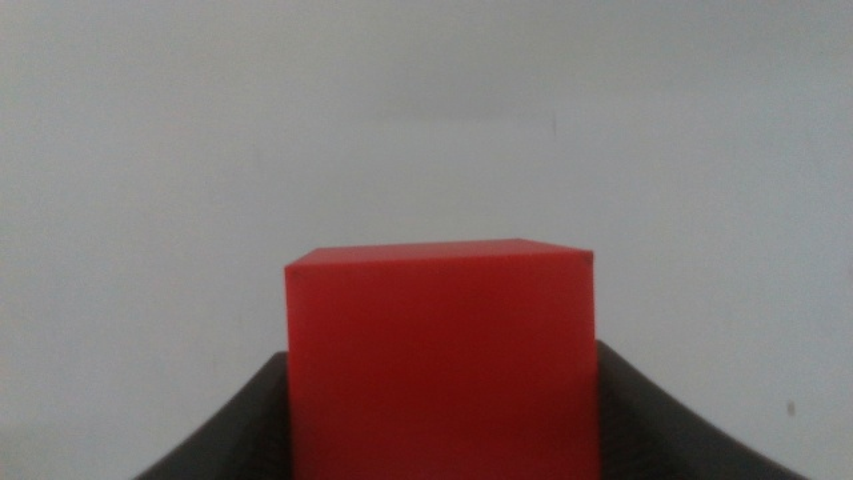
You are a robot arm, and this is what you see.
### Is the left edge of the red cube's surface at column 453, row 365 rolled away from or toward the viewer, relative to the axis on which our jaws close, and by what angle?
4 degrees toward.

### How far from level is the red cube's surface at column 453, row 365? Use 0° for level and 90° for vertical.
3 degrees.

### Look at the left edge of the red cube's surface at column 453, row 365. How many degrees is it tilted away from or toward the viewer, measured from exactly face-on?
6 degrees toward.

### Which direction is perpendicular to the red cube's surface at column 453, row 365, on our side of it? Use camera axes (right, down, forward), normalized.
(0.06, -0.03, -1.00)

